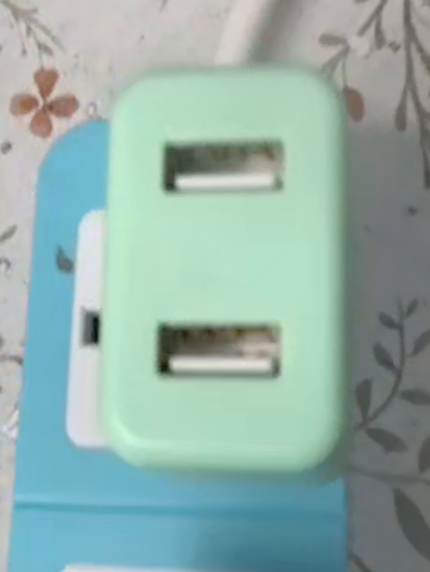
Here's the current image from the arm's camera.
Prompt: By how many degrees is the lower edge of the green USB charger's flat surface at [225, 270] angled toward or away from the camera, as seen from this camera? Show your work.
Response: Normal (right, down, forward): x=-0.13, y=-0.18, z=-0.97
Result: 11 deg toward

